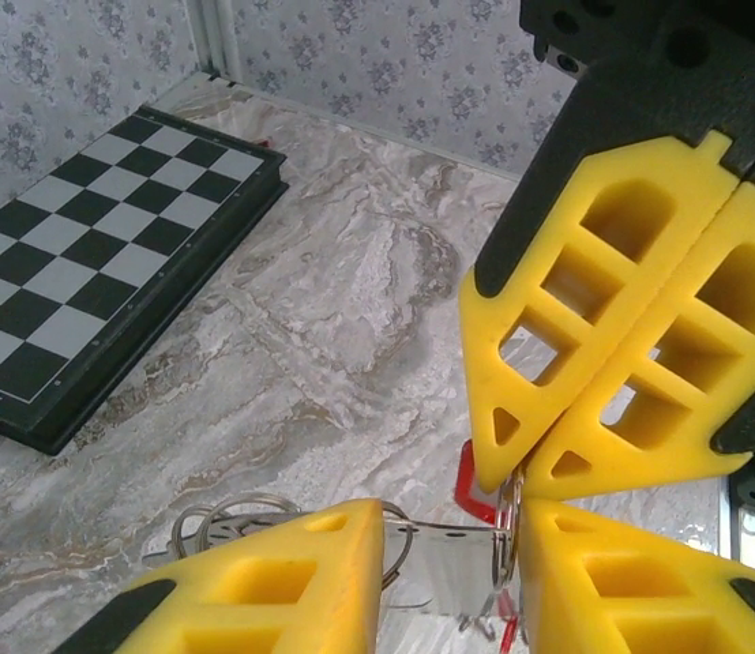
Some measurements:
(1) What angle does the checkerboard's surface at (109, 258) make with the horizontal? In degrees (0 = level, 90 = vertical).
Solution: 0 degrees.
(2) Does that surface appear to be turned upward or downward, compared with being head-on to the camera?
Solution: Up.
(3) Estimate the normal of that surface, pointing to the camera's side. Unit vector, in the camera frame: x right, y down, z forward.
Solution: [0.06, -0.59, -0.81]
